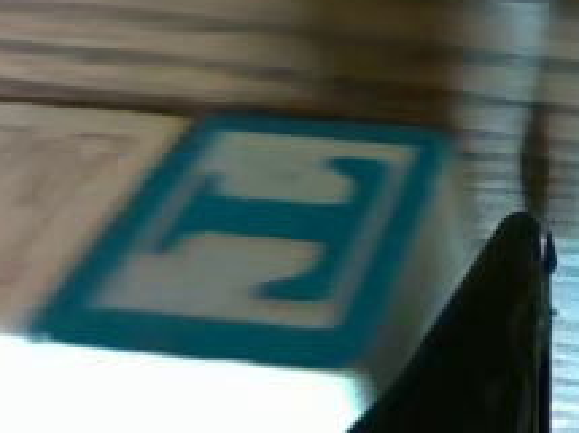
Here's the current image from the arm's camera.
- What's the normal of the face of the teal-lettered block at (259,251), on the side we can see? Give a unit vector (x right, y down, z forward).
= (-0.23, -0.67, -0.71)
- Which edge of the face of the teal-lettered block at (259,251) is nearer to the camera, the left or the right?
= the right edge
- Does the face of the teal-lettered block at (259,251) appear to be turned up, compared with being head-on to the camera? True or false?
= true
